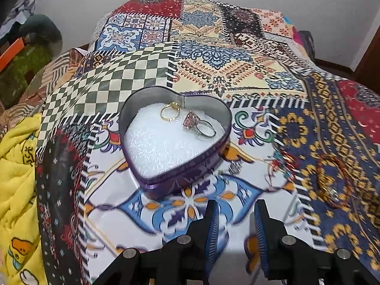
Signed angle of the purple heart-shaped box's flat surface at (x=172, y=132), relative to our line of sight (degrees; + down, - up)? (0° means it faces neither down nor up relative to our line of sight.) -41
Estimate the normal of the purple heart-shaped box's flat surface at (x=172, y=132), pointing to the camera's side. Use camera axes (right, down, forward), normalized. x=0.00, y=-0.62, z=-0.79
